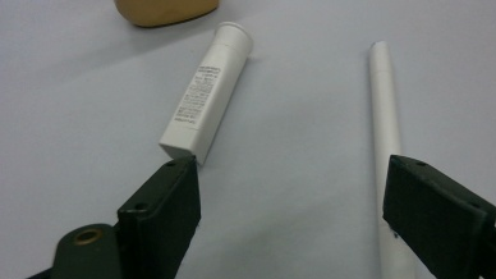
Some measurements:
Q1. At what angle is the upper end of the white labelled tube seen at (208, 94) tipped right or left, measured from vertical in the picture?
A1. 26 degrees right

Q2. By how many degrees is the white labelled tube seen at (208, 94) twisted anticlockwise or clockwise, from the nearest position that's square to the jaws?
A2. 22 degrees clockwise

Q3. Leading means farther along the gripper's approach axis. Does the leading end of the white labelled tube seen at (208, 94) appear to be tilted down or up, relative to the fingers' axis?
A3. Up

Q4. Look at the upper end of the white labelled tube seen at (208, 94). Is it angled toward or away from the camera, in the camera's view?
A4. Away from the camera

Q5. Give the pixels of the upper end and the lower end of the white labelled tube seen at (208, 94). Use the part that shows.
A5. (240, 26) and (177, 159)

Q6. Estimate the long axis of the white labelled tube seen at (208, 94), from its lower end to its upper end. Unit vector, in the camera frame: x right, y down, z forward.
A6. (0.32, -0.85, 0.42)

